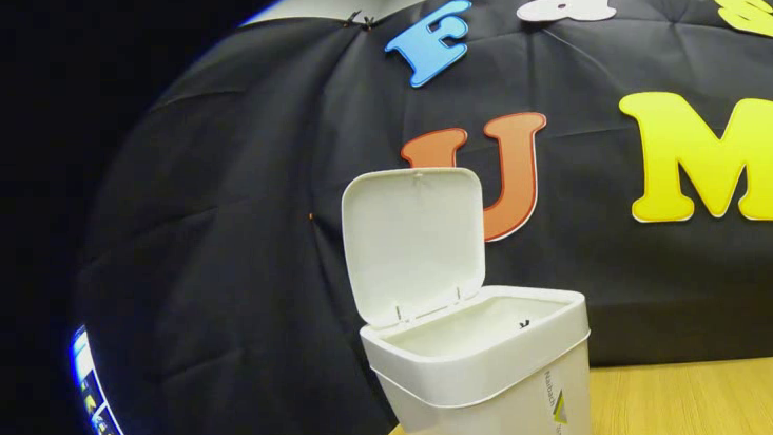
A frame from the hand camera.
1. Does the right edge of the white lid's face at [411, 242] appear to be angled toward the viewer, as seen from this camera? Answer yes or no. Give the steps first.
Normal (right, down, forward): (0.41, -0.08, -0.91)
Result: no
